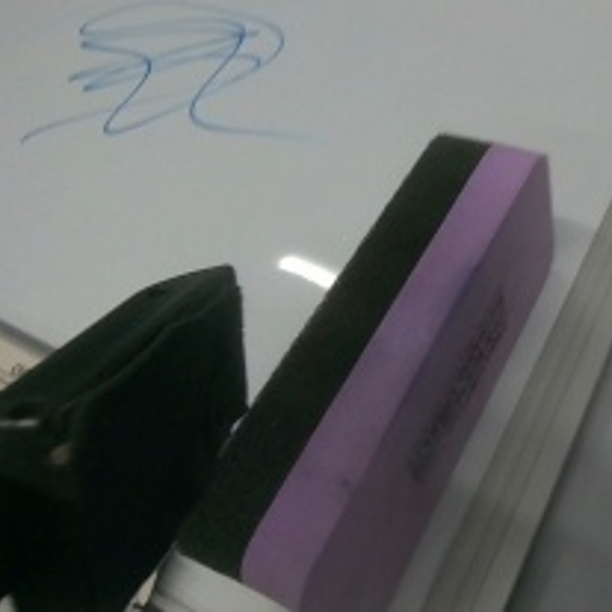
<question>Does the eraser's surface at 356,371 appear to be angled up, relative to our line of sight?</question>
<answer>yes</answer>
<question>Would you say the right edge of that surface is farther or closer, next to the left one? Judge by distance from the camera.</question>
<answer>closer</answer>
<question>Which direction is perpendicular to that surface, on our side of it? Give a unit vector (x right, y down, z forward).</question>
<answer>[-0.32, -0.50, -0.80]</answer>
